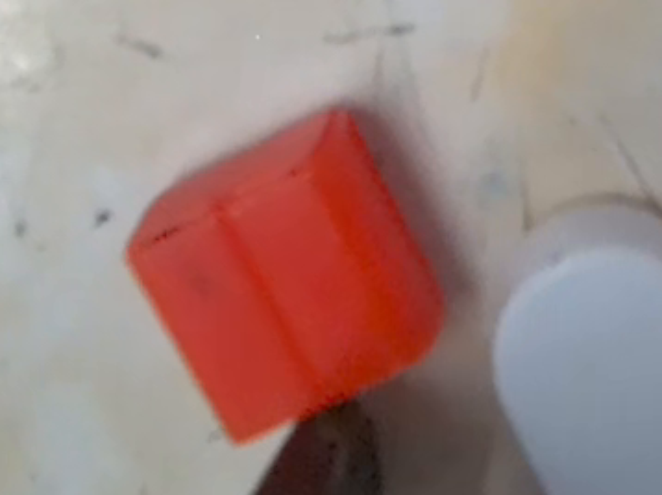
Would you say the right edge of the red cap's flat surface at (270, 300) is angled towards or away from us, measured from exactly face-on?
Towards.
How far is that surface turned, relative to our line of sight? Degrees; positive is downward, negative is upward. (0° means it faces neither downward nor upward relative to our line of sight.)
33
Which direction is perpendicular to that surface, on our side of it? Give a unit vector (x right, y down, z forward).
[-0.17, 0.51, -0.84]
